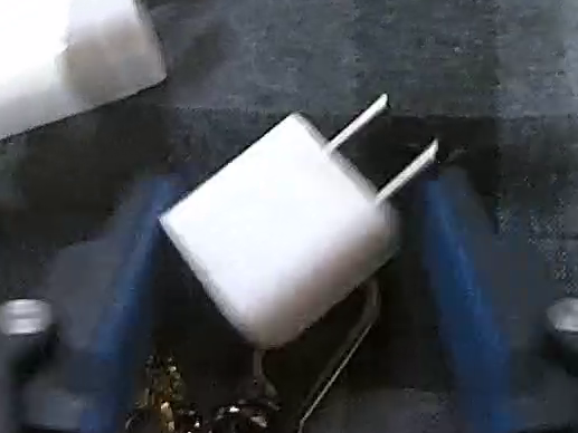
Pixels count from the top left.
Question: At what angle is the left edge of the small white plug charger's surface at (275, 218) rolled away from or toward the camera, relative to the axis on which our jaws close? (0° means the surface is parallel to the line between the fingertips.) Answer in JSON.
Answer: {"direction": "away", "degrees": 2}

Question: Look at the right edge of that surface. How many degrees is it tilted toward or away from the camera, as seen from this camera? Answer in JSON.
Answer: {"direction": "toward", "degrees": 4}

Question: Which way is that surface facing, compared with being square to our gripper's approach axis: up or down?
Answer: up

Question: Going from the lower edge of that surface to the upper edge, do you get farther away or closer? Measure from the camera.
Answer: farther away

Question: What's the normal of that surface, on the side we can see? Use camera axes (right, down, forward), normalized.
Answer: (-0.05, -0.23, -0.97)

